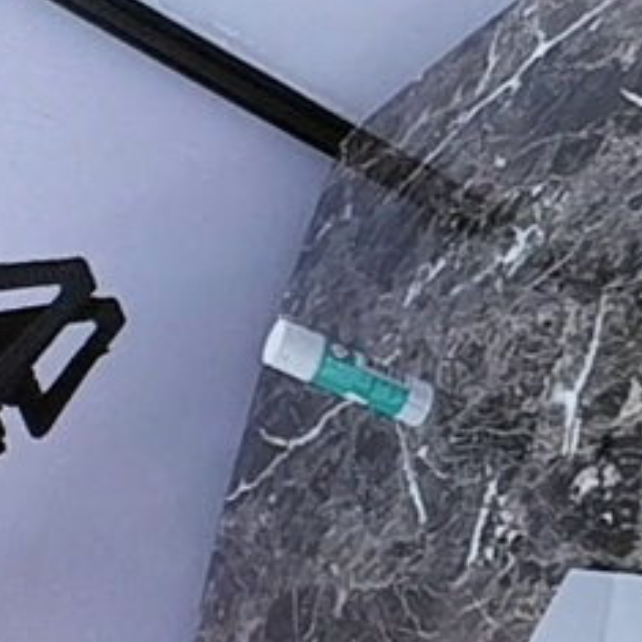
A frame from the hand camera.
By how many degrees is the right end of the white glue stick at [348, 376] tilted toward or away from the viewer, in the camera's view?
Away by 20 degrees.
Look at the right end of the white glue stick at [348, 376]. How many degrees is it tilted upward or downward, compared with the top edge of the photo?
Down by 25 degrees.
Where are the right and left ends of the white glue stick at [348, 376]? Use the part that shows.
[428, 413] and [267, 338]
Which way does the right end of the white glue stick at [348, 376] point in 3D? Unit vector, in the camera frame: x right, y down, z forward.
x=0.86, y=0.41, z=0.28
